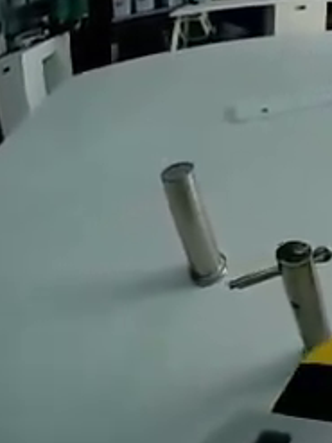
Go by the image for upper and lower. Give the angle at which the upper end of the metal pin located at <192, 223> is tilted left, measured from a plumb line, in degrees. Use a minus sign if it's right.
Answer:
0
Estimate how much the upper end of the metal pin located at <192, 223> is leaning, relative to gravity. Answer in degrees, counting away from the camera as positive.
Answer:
0
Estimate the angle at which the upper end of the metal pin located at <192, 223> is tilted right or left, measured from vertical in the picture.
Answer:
Left by 18°
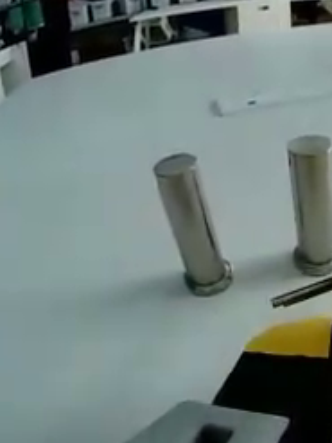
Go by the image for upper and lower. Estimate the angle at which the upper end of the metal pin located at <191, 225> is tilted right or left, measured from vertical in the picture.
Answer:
Left by 17°
